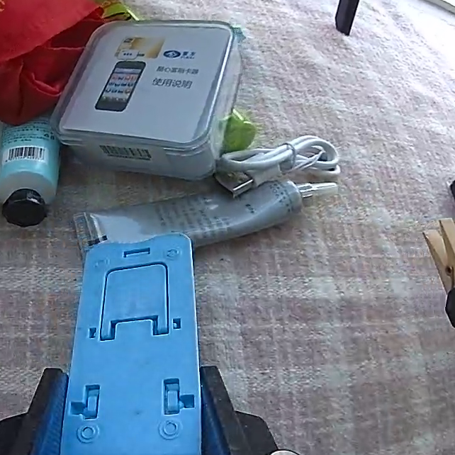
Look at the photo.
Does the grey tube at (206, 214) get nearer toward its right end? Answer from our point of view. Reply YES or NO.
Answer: NO
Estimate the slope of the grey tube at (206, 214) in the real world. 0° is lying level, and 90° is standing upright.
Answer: 7 degrees
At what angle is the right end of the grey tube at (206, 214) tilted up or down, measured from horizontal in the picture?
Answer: up by 9 degrees
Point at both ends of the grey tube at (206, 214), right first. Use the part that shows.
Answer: (336, 196) and (76, 235)
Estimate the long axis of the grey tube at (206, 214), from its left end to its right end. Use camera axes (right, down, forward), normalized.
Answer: x=0.95, y=-0.15, z=0.29
